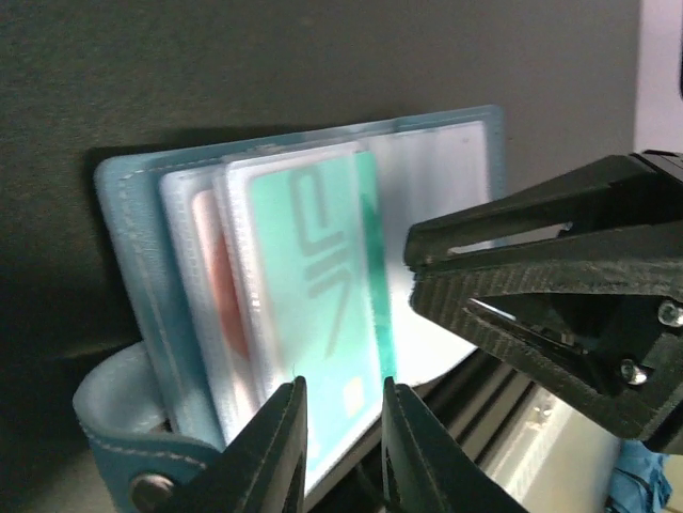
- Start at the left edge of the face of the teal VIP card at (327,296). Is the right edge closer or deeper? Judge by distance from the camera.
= Deeper.
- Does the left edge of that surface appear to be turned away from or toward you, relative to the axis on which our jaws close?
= Toward.
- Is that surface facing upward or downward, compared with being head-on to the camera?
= Down.
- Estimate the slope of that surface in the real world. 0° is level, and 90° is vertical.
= 4°.
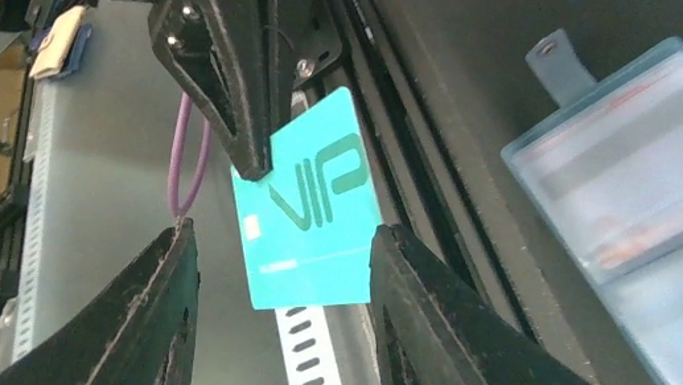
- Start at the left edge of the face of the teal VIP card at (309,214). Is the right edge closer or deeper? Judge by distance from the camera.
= Closer.
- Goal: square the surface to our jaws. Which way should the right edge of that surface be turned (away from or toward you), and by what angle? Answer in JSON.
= {"turn": "away", "degrees": 61}
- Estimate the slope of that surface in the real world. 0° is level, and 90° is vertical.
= 27°.
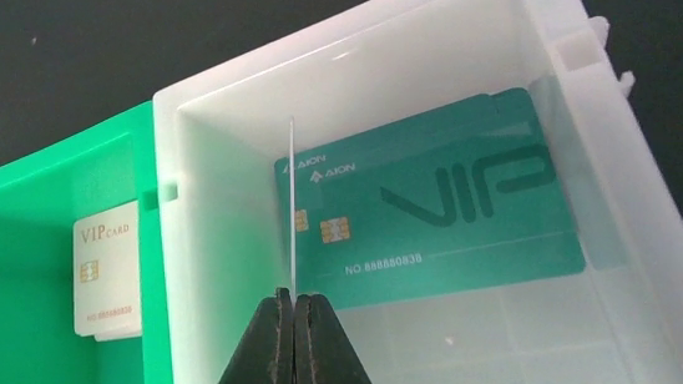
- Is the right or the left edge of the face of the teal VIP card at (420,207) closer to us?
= Right.
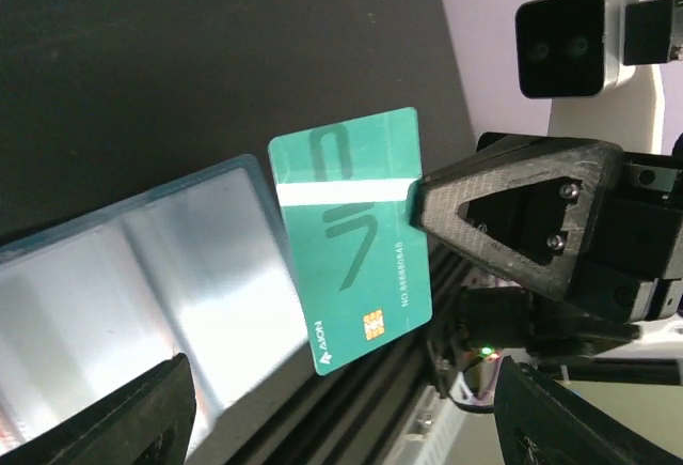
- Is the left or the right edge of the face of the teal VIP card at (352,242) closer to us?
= Left.
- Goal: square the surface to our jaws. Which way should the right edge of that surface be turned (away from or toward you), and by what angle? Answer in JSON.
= {"turn": "toward", "degrees": 28}
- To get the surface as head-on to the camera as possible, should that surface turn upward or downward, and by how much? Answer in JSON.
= {"turn": "up", "degrees": 18}
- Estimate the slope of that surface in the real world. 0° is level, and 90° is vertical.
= 36°.
